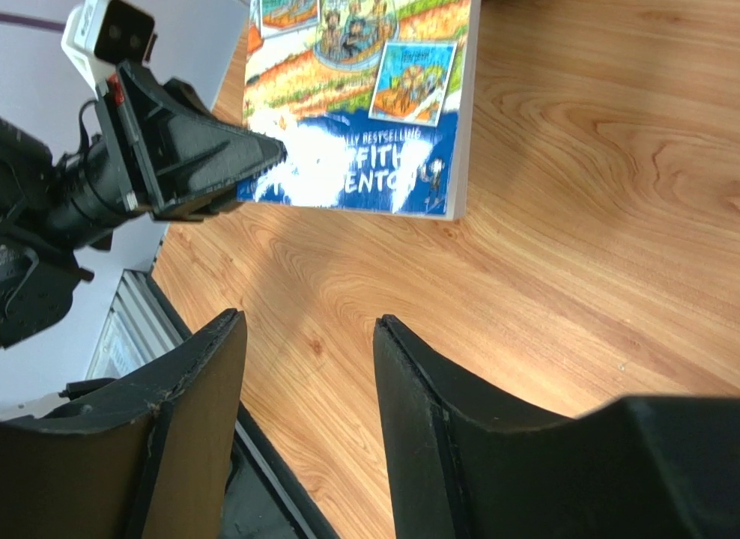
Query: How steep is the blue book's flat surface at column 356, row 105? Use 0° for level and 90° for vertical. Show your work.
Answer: Normal (right, down, forward): (-0.39, 0.00, -0.92)
Up: (-0.62, -0.11, -0.77)
Result: 17°
